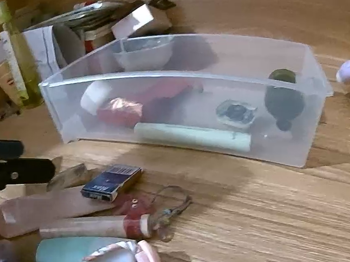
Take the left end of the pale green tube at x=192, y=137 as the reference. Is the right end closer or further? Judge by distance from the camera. closer
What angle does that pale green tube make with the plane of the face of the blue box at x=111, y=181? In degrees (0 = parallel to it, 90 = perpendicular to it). 2 degrees
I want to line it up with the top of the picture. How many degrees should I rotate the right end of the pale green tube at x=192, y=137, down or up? turn it 6 degrees up
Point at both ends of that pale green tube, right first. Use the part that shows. x=251, y=144 and x=133, y=132
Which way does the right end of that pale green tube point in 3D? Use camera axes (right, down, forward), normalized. [0.93, 0.08, -0.37]
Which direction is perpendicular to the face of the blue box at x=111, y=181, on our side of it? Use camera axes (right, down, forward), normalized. [-0.01, -0.96, -0.30]
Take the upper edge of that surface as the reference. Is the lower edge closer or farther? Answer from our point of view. closer
